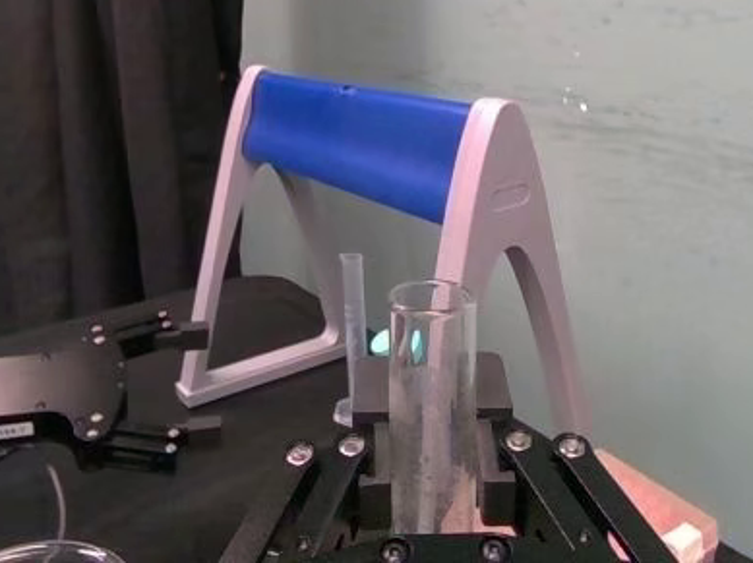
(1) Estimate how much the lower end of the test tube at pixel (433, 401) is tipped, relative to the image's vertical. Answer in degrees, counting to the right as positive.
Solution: -1
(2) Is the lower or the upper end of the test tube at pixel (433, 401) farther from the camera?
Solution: Lower
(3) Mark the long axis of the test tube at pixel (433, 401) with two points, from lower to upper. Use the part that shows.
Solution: (430, 535) and (435, 281)
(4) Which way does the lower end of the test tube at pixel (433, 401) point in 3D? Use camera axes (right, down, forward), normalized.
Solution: [-0.03, 1.00, 0.08]
